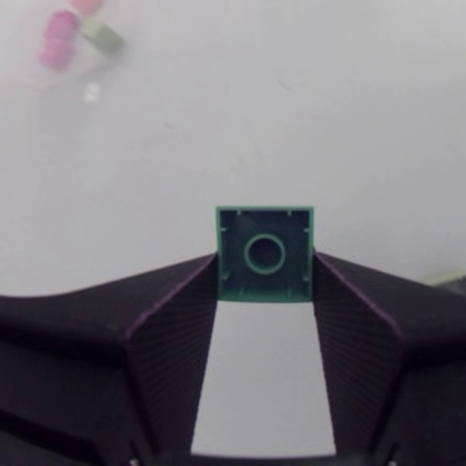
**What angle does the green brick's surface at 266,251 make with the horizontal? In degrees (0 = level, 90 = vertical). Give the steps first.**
Normal (right, down, forward): [-0.14, 0.09, -0.99]
Up: [-0.38, -0.03, -0.93]
Result: 15 degrees.

